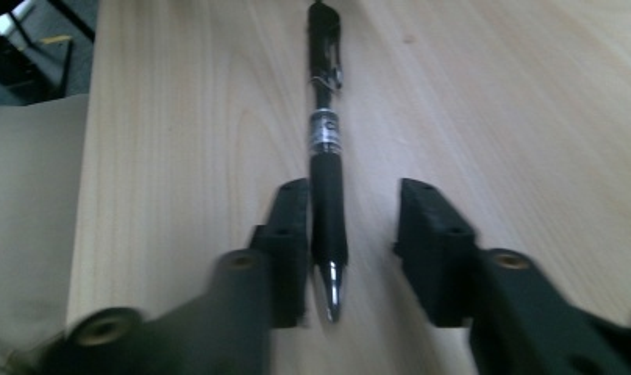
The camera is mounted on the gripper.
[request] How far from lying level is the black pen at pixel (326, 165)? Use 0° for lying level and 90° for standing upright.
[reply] 2°
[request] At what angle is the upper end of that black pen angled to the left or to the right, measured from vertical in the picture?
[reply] to the left by 2°
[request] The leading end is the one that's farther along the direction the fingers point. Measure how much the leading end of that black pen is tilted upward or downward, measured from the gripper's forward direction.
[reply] upward by 42°
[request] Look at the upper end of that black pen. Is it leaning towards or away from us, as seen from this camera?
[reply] away from us
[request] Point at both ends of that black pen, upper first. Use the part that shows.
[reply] (321, 2) and (331, 321)
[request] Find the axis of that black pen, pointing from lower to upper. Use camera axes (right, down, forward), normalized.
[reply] (-0.01, -0.86, 0.51)
